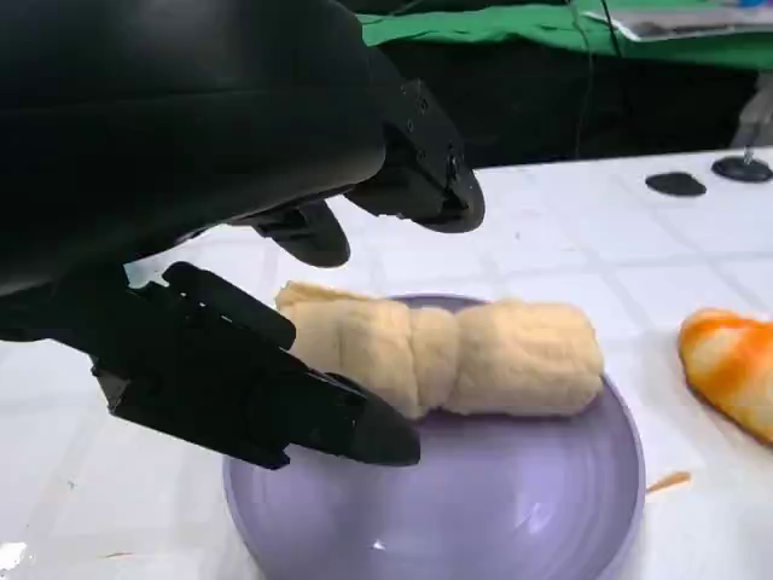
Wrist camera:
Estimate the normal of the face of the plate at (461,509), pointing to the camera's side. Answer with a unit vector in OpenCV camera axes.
(-0.06, -0.80, -0.59)
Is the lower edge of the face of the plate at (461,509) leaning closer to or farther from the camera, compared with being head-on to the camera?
closer
